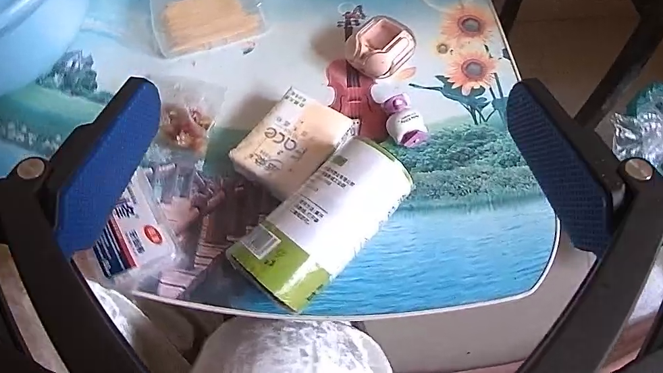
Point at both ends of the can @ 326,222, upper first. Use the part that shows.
390,152 and 258,286
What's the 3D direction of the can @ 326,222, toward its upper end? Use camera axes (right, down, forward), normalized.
x=0.66, y=-0.71, z=0.25
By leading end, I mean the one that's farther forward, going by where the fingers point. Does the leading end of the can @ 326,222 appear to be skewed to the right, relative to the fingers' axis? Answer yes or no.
Yes
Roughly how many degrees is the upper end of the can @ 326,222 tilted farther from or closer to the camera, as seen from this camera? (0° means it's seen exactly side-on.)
11° farther
